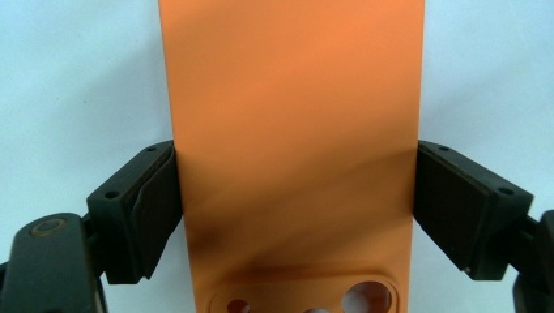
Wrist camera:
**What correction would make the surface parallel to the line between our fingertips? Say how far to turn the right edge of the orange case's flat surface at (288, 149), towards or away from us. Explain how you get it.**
Normal (right, down, forward): x=0.02, y=0.21, z=-0.98
Line between the fingertips: x=1.00, y=0.01, z=0.00
Result: turn it towards us by 1°

